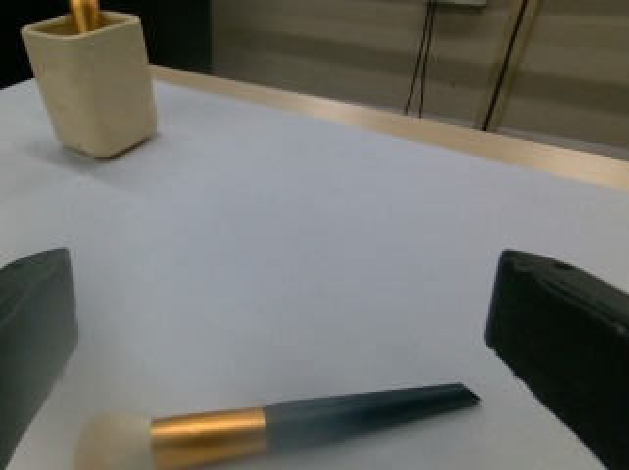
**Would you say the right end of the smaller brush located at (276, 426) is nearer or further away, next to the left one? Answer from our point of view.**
further away

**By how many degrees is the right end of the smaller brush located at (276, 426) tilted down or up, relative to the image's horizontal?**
up by 8 degrees

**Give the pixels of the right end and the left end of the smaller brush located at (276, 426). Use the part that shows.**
(479, 398) and (77, 452)

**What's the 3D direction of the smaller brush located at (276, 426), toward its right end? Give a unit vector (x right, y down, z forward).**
[0.95, -0.06, 0.32]

